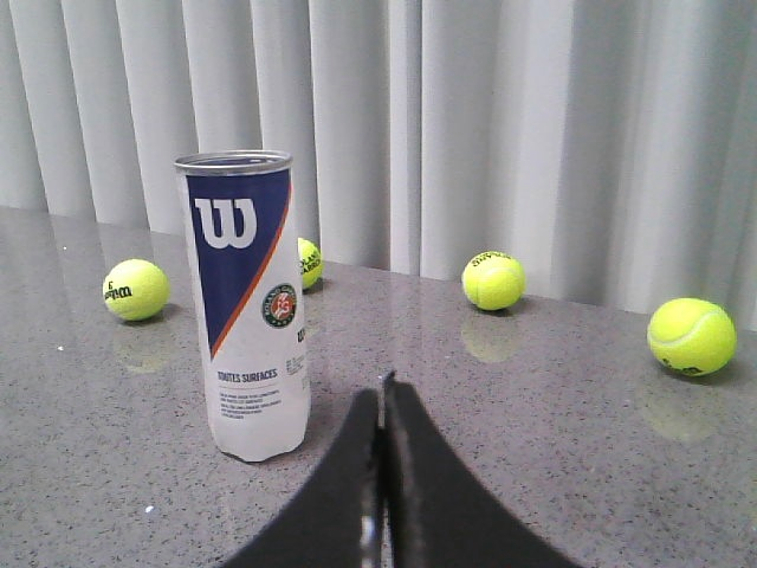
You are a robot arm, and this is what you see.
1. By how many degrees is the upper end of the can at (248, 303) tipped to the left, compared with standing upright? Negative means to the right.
-1
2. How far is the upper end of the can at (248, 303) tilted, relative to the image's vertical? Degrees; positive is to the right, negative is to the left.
-5
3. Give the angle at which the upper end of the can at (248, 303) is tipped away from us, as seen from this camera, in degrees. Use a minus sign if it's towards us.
-27
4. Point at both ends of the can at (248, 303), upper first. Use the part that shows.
(234, 150) and (261, 460)
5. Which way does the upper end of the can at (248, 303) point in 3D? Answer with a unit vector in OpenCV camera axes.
(0.01, -0.91, -0.41)
